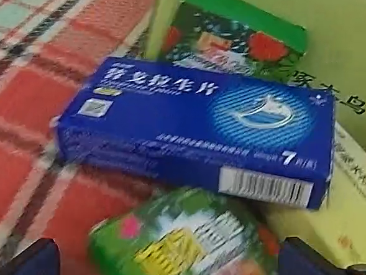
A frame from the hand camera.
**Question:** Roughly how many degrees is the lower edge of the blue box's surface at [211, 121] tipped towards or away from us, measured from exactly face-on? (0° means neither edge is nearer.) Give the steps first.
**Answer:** Normal (right, down, forward): [-0.01, -0.75, -0.66]
Result: towards by 51 degrees

